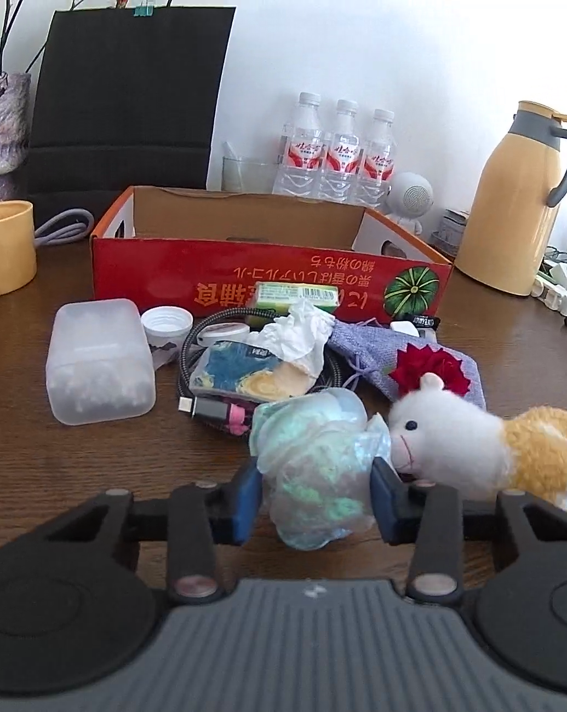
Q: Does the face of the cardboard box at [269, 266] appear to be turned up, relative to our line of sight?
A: no
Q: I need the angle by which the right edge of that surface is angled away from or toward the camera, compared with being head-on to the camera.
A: 12° away
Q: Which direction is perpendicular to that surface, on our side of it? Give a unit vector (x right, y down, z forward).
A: (0.23, 0.59, -0.77)
